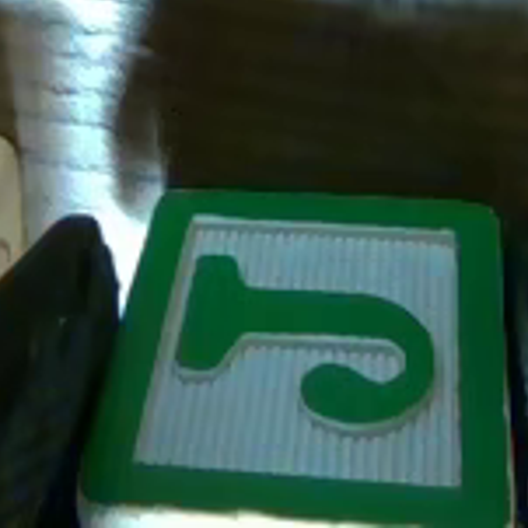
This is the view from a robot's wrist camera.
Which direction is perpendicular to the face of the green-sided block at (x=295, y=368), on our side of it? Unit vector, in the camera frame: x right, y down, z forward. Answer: x=-0.05, y=-0.64, z=-0.77
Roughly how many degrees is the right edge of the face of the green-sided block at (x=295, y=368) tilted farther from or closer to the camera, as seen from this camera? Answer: 2 deg closer to the camera
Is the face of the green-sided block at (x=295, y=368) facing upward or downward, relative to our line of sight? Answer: upward
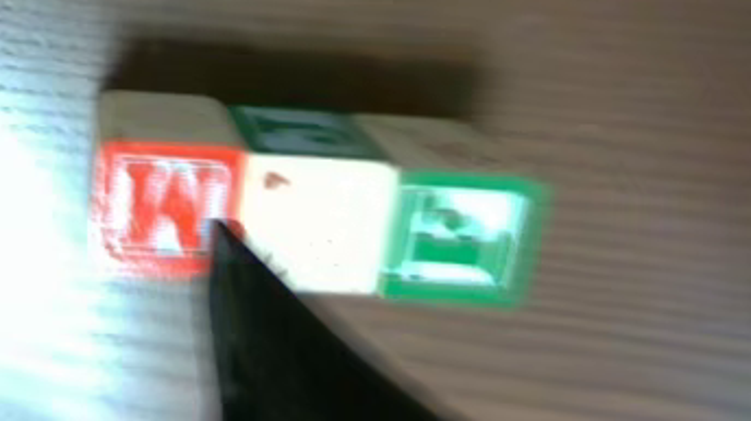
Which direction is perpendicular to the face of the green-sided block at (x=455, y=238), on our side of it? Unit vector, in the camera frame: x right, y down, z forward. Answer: x=0.37, y=0.45, z=-0.81
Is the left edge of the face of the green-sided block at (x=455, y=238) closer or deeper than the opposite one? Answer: closer
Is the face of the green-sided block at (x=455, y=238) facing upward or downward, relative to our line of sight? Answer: downward
